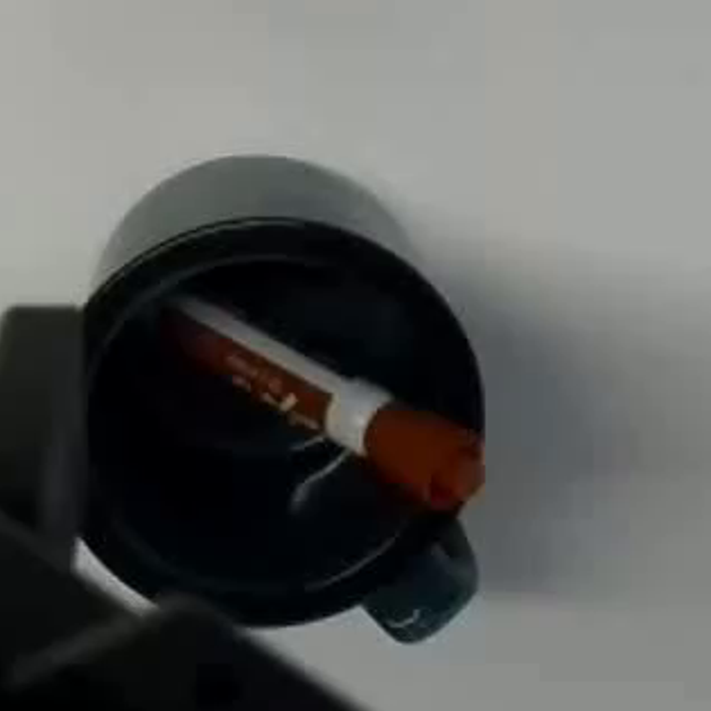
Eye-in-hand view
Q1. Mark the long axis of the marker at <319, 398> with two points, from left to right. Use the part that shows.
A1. <164, 309> and <479, 489>

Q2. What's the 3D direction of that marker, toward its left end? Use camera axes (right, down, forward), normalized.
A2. [-0.74, -0.39, 0.54]

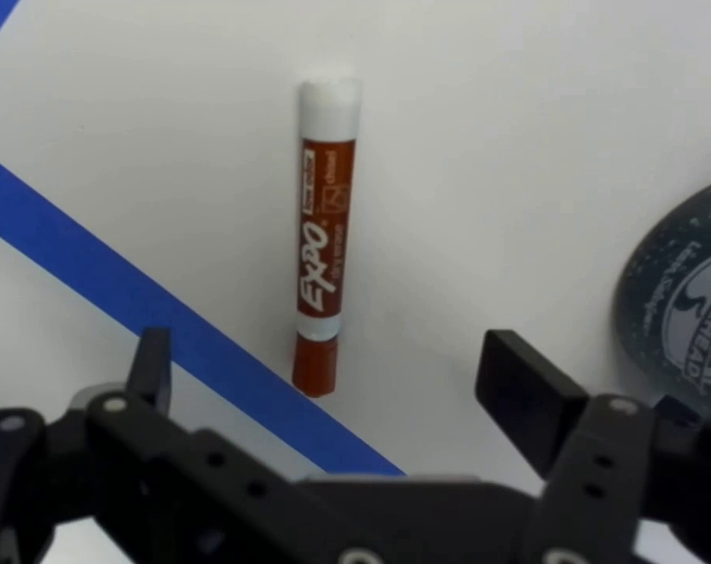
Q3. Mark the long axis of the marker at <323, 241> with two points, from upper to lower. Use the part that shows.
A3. <332, 78> and <315, 397>

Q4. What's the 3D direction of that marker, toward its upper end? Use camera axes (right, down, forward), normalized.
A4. [0.07, -0.90, -0.43]

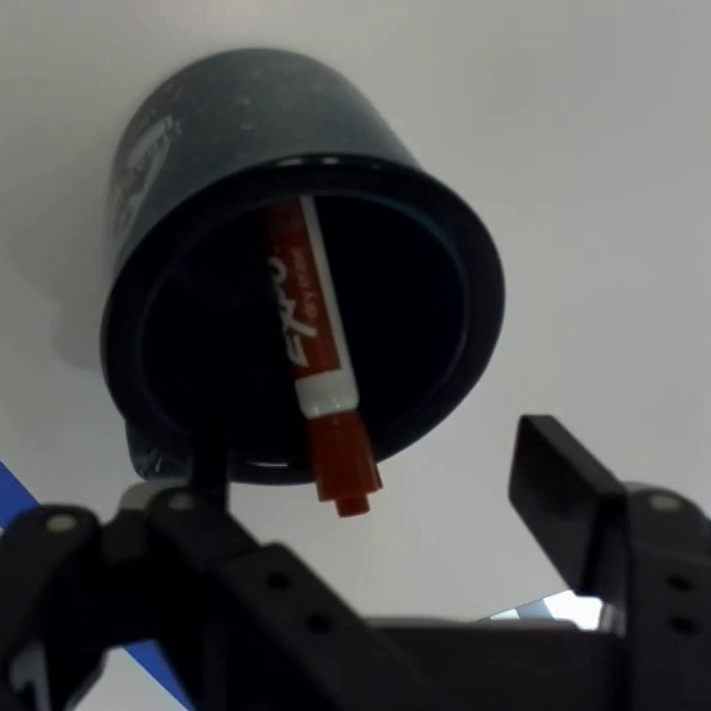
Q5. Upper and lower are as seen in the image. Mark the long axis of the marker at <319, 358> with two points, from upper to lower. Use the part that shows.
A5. <287, 201> and <352, 516>

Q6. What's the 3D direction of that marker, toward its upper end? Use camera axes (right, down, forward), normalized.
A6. [-0.20, -0.98, 0.05]

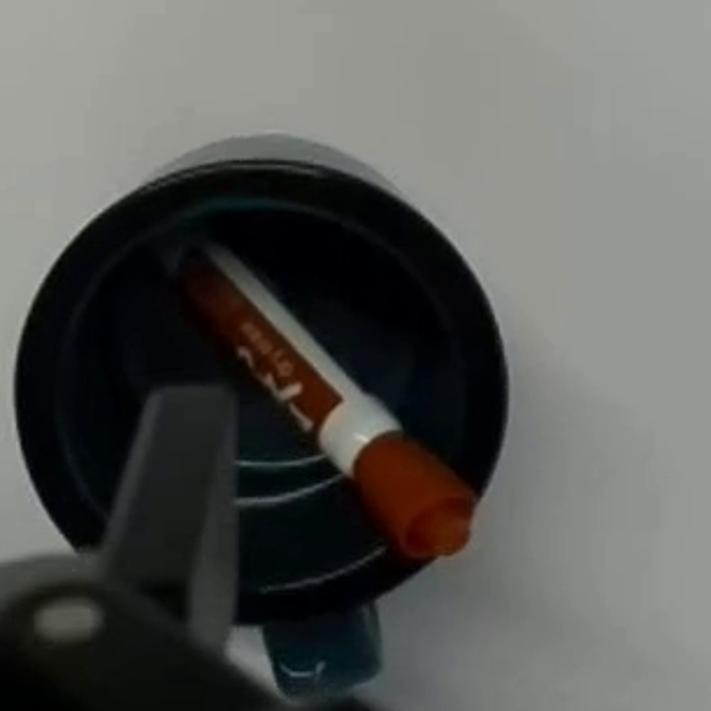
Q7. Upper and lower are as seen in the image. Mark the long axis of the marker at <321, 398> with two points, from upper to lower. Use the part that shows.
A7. <182, 249> and <462, 548>

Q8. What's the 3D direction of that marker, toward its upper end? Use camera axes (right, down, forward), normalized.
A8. [-0.58, -0.59, 0.57]

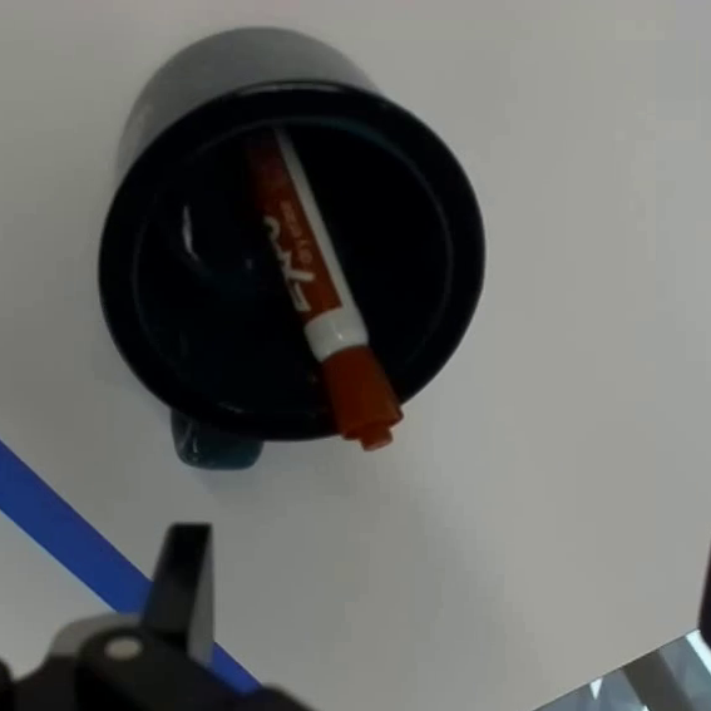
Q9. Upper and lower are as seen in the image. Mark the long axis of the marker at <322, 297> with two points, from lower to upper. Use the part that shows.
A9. <380, 448> and <261, 137>

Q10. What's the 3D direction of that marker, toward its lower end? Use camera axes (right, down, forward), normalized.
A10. [0.35, 0.91, -0.23]

